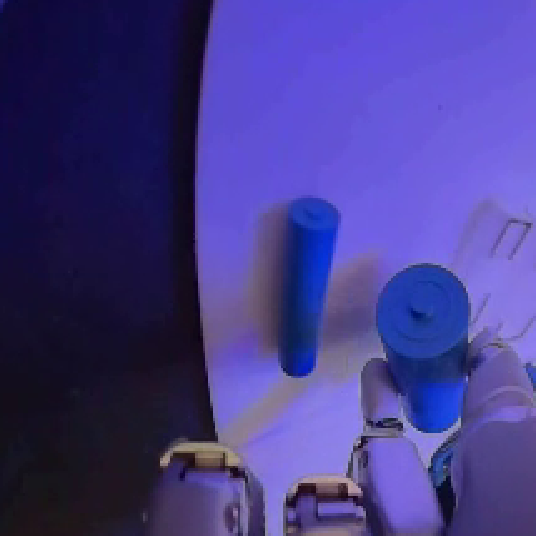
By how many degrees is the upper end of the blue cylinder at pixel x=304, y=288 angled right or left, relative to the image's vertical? 8 degrees right
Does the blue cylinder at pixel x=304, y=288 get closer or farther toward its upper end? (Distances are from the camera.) Closer
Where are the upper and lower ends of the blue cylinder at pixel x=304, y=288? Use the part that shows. x=319, y=198 and x=294, y=376
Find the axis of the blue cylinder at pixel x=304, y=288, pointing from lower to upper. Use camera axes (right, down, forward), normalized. (0.05, -0.81, -0.59)
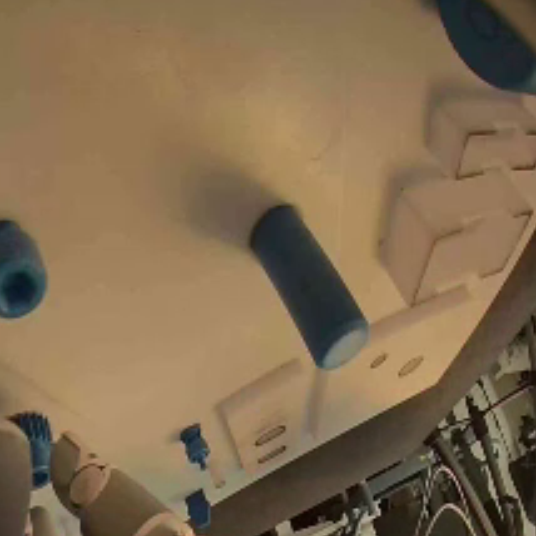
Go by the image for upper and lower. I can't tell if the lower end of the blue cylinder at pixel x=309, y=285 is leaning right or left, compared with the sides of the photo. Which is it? Right
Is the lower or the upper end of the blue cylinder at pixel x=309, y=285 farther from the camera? Upper
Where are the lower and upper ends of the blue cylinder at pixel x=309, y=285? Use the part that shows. x=353, y=356 and x=260, y=218
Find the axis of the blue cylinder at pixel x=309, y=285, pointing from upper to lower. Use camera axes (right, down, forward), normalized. (0.54, 0.64, -0.55)
